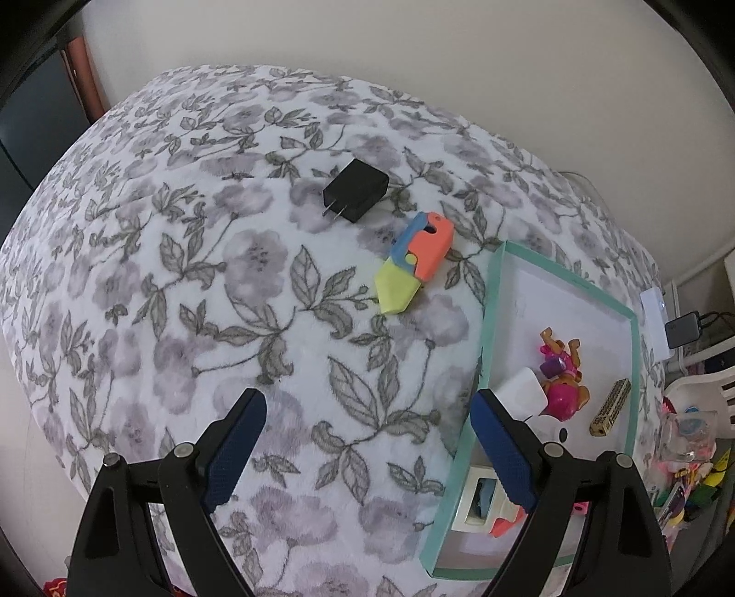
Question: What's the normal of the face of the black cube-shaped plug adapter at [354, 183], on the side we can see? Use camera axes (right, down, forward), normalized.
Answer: [0.03, -0.29, -0.96]

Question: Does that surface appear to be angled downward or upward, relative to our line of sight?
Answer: upward

